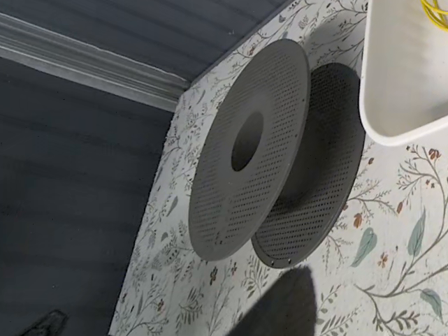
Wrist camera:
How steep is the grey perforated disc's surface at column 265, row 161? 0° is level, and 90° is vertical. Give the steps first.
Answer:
Normal (right, down, forward): x=-0.89, y=-0.26, z=-0.38
Up: x=-0.89, y=-0.27, z=-0.36
Result: 1°
